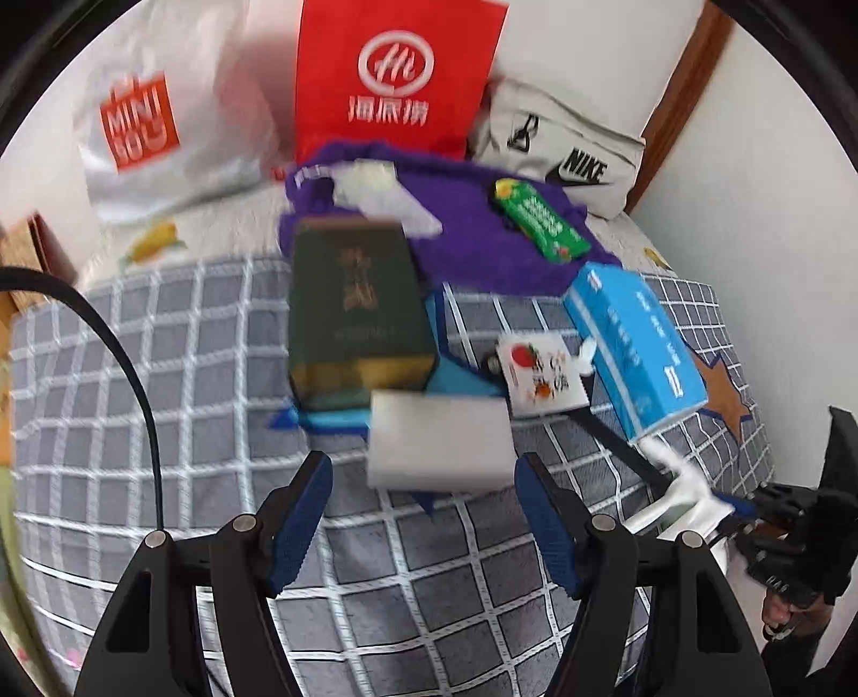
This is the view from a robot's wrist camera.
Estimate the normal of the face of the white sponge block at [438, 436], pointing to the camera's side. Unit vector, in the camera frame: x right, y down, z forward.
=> (0.19, -0.60, -0.78)
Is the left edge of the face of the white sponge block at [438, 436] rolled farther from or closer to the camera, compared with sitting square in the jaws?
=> closer
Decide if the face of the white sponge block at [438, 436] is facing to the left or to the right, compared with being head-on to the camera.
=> right
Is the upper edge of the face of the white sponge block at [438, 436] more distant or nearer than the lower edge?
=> more distant
